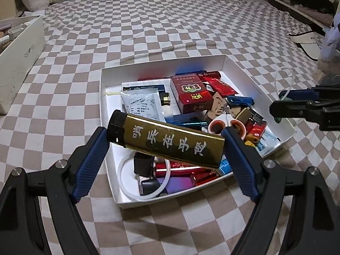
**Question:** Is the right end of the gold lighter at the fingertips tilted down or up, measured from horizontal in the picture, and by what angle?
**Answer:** 15° down

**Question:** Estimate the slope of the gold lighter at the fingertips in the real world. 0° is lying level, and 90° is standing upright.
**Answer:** 2°

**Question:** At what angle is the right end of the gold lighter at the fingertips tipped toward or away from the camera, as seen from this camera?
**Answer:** 7° toward

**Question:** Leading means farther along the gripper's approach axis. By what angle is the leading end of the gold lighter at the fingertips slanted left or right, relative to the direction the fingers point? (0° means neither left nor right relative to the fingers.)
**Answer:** 75° left

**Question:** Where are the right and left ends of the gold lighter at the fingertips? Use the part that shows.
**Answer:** (222, 154) and (108, 123)

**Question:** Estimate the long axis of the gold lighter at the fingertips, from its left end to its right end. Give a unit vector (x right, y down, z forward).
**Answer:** (0.96, 0.26, -0.10)

